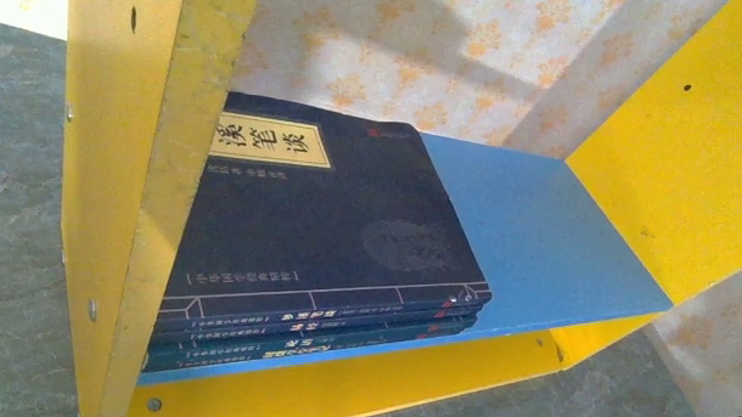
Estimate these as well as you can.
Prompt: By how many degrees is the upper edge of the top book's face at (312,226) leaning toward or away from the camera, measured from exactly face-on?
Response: Away by 41°

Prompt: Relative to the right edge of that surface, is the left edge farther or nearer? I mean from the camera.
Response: Nearer

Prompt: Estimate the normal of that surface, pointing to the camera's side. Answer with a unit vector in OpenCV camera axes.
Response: (0.48, -0.62, -0.62)

